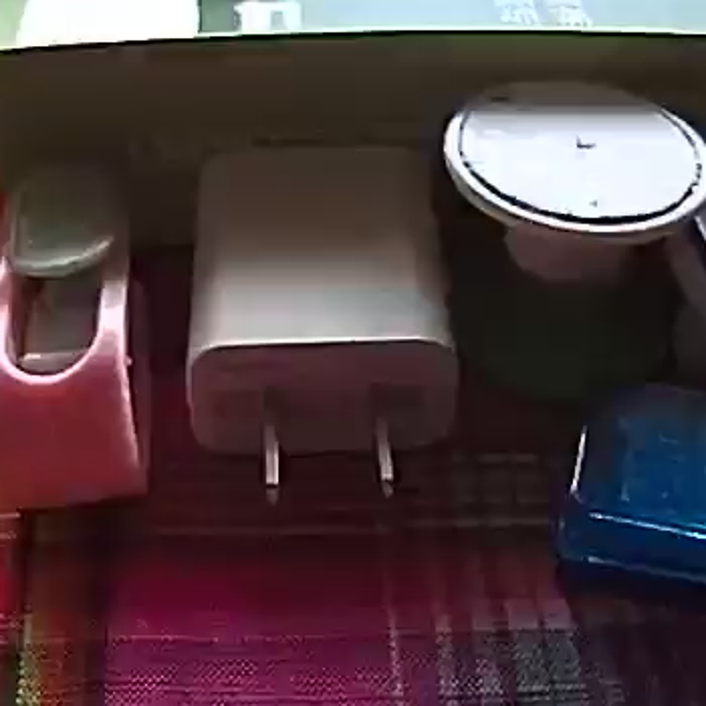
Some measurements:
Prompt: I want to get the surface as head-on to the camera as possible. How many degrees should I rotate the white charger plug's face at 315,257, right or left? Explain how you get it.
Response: Normal (right, down, forward): (-0.01, -0.72, -0.70)
Result: Turn it 3° right

